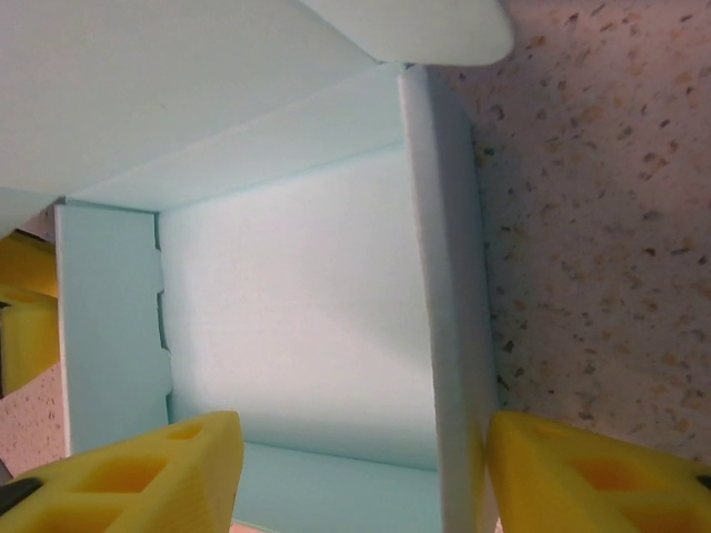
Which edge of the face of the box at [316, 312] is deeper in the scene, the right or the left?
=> Left.
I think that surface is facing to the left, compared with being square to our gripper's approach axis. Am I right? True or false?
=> True.
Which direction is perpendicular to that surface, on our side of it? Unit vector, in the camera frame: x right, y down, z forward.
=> x=-0.52, y=0.04, z=-0.85
